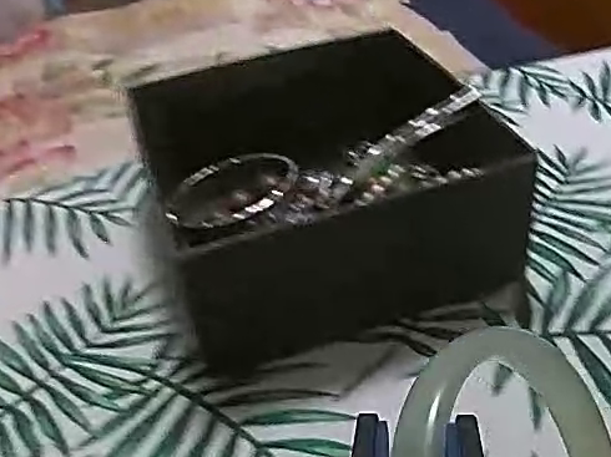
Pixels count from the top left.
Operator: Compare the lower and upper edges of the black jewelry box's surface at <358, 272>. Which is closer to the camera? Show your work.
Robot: Normal (right, down, forward): [0.32, 0.57, -0.76]
Result: the upper edge
